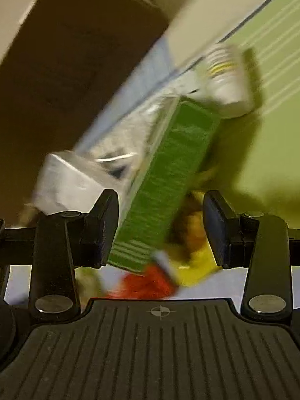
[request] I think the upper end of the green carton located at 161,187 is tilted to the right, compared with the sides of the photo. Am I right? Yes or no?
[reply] Yes
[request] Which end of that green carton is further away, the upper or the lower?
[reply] Lower
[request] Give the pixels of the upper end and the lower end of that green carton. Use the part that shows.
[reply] 196,102 and 126,270
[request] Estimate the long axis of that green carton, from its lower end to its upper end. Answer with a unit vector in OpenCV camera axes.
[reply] x=0.37, y=-0.90, z=-0.22
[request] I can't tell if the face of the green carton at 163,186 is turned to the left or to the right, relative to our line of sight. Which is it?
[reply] Right
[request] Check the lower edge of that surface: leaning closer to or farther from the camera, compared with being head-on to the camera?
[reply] Farther
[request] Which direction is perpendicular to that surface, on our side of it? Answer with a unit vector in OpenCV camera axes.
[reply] x=0.11, y=0.28, z=-0.95
